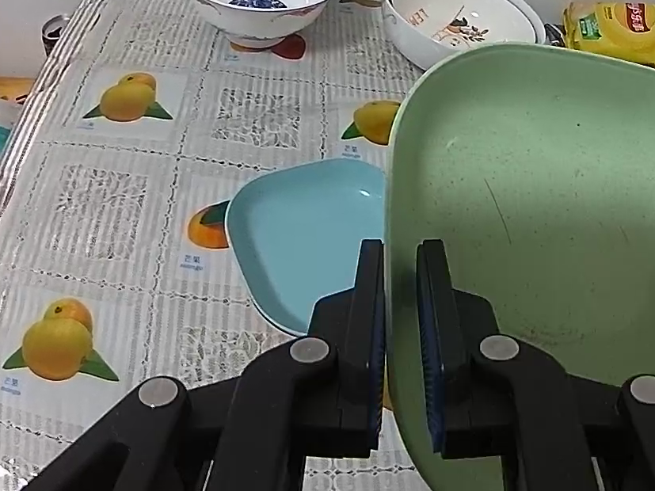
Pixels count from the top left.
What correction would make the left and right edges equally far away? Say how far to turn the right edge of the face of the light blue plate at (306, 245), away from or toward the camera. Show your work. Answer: Normal (right, down, forward): x=0.12, y=-0.47, z=-0.87
Result: Turn it toward the camera by 5 degrees.
